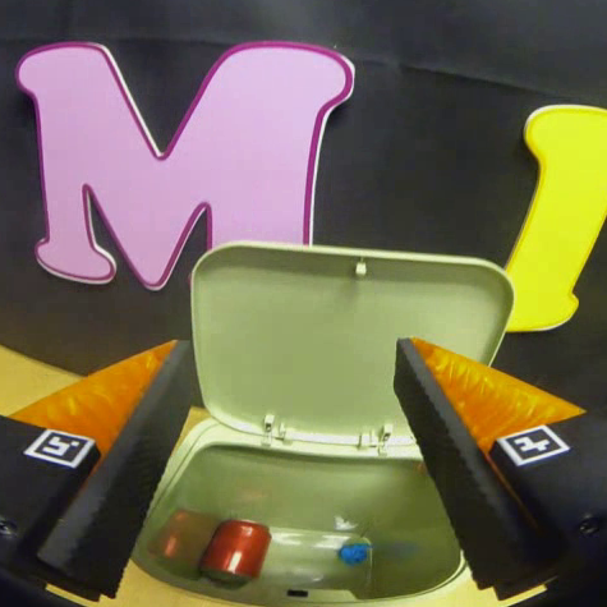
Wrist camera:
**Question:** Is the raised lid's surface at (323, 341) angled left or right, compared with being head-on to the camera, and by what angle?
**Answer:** Left by 5 deg

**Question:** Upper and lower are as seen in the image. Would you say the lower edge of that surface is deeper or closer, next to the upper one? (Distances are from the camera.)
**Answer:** Deeper

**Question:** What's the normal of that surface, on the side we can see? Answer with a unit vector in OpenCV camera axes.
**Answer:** x=-0.11, y=0.52, z=-0.85

